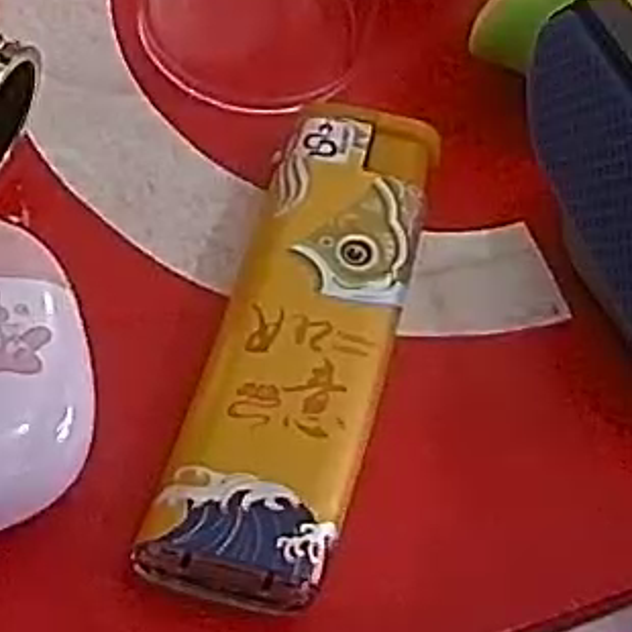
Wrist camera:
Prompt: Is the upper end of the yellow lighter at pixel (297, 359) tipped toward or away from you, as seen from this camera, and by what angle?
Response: Away by 32 degrees.

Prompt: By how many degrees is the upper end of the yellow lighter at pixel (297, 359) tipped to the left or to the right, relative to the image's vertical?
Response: Right by 16 degrees.

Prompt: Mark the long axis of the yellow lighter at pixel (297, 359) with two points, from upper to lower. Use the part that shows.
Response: (363, 109) and (219, 602)

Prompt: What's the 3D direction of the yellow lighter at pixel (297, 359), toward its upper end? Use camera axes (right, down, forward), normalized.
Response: [0.20, -0.82, 0.54]

